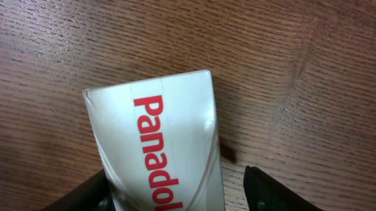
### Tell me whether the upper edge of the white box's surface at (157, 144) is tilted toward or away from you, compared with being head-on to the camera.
Toward.

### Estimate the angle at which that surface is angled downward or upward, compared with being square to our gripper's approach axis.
16 degrees up.

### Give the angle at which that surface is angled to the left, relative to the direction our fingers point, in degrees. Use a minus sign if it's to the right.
-2

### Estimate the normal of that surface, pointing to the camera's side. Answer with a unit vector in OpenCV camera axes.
x=0.03, y=0.14, z=-0.99

